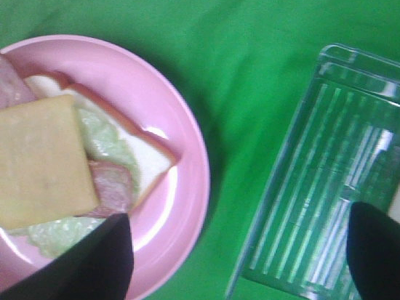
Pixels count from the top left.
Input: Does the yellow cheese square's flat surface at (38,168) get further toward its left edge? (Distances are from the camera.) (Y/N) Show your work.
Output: Normal (right, down, forward): [-0.18, 0.17, -0.97]
Result: Y
